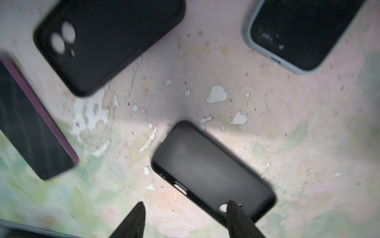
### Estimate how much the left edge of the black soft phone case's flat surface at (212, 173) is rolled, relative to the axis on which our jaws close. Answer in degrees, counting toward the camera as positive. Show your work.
Normal (right, down, forward): x=-0.08, y=0.20, z=-0.98
Line between the fingertips: x=1.00, y=0.00, z=0.05
Result: -7

